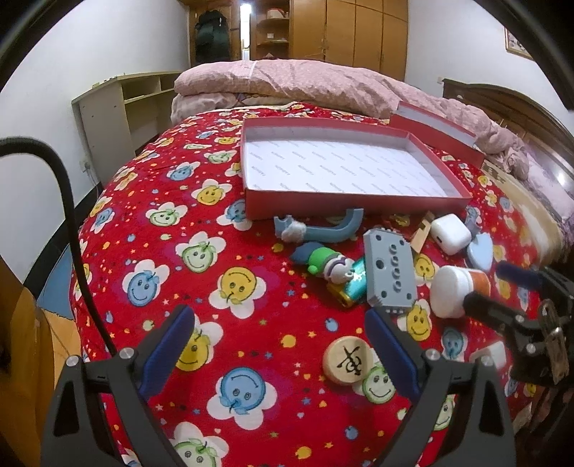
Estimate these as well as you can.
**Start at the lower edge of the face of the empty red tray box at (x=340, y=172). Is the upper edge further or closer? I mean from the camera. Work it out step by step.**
Normal (right, down, forward): [0.08, -0.65, -0.76]
Result: further

